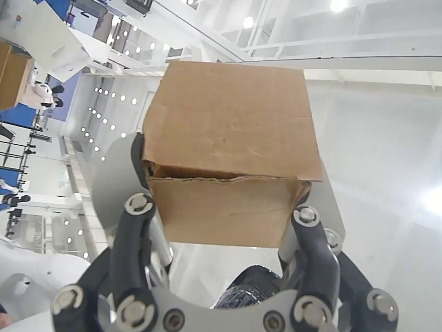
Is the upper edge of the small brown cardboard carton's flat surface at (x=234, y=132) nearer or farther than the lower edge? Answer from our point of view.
farther
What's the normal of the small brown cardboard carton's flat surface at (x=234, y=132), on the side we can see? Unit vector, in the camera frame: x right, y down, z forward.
[0.01, -0.51, -0.86]
